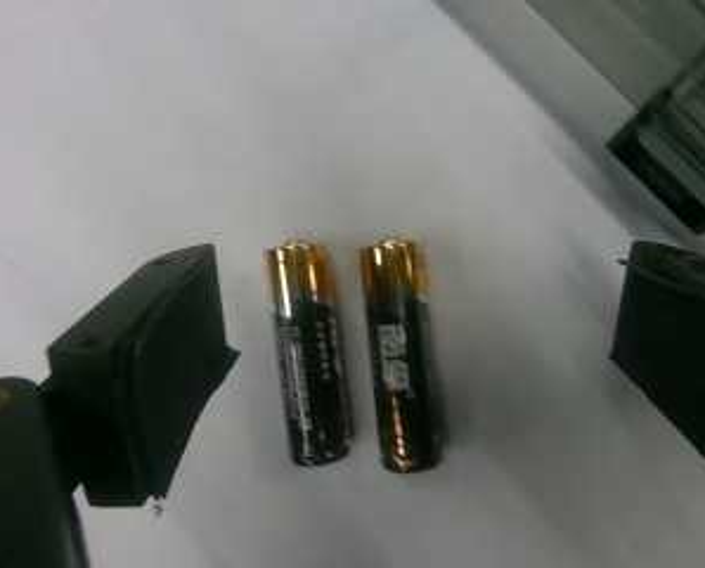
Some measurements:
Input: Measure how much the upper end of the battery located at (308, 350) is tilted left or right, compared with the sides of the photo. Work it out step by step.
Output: Ends: upper (292, 241); lower (324, 463)
Result: left by 8°
